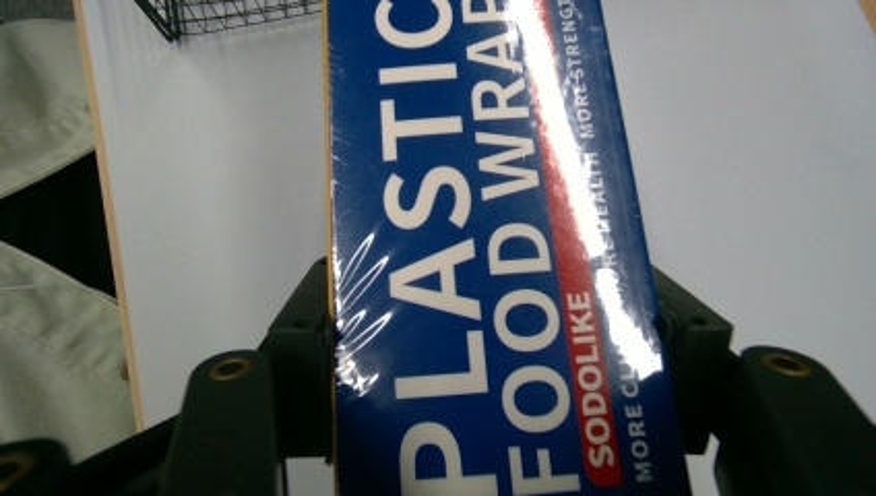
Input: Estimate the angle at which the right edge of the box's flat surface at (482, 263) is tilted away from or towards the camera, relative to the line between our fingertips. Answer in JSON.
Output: {"direction": "towards", "degrees": 2}
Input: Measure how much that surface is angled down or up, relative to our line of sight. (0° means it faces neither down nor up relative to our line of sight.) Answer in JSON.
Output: {"direction": "up", "degrees": 12}
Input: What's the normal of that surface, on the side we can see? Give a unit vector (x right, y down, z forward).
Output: [-0.02, -0.25, -0.97]
